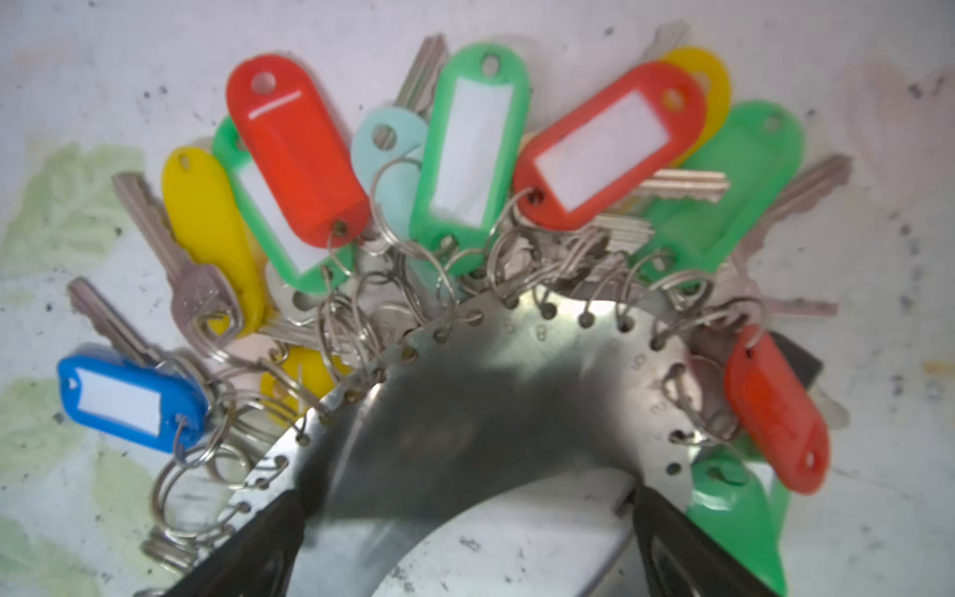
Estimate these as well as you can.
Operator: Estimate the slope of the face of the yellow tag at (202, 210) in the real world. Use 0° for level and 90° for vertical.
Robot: 0 degrees
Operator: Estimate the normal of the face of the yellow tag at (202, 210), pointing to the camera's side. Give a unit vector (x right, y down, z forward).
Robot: (-0.02, 0.12, -0.99)
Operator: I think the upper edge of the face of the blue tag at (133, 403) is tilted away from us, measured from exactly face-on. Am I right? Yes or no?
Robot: no
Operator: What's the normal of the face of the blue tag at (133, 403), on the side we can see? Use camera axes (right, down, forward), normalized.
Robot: (-0.05, 0.10, -0.99)
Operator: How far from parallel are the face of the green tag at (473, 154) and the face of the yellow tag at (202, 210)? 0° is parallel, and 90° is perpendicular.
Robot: 5 degrees
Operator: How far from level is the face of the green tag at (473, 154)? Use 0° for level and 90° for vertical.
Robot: 5 degrees
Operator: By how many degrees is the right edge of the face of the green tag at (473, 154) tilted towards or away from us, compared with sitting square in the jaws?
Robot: 4 degrees towards
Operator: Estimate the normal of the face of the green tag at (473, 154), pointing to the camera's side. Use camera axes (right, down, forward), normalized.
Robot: (-0.04, 0.03, -1.00)
